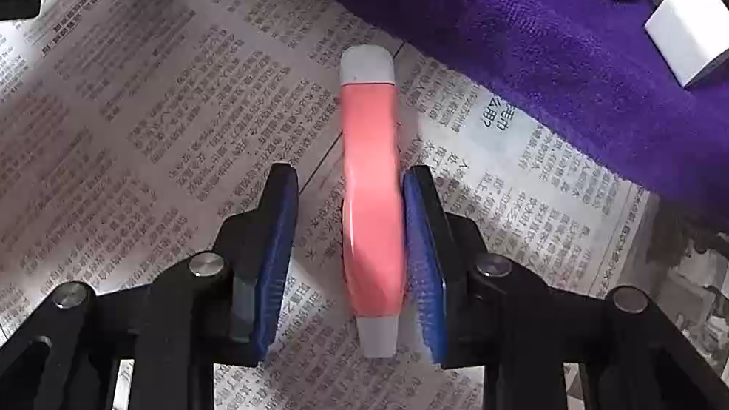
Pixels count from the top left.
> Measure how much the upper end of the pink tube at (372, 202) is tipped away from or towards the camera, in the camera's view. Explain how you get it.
Ends: upper (366, 45); lower (377, 357)
Axis, lower to upper (right, down, forward): (-0.03, -0.99, 0.15)
Result: 10° away from the camera.
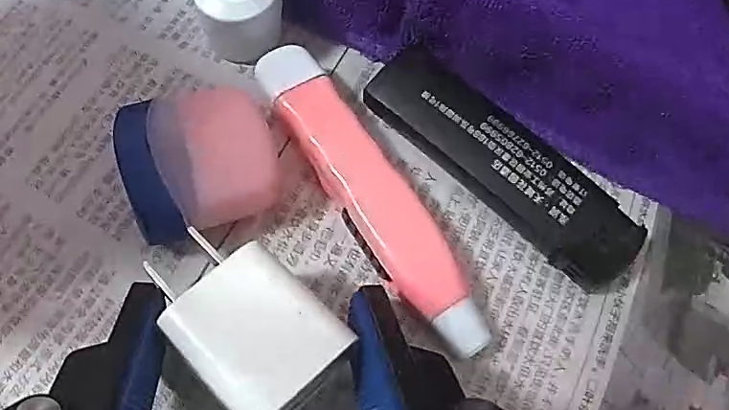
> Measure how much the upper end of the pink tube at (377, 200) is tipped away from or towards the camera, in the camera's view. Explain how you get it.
Ends: upper (272, 50); lower (477, 353)
Axis, lower to upper (right, down, forward): (-0.53, -0.80, 0.28)
Result: 18° away from the camera.
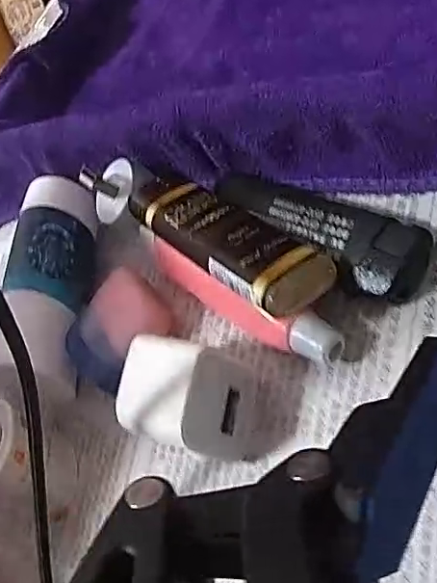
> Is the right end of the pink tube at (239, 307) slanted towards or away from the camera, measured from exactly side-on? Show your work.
Ends: right (339, 359); left (143, 249)
Axis, left to right (right, down, forward): (0.62, 0.31, -0.72)
Result: Towards the camera.
